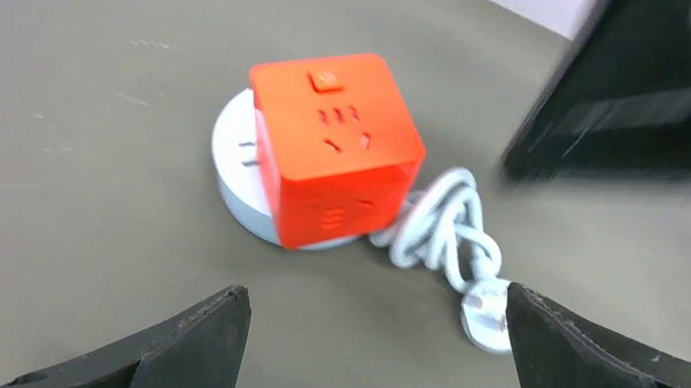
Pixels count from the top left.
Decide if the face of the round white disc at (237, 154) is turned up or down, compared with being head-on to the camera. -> up
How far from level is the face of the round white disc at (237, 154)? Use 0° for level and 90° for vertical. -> 3°
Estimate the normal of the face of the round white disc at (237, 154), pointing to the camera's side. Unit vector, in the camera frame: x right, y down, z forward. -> [0.09, -0.51, -0.86]
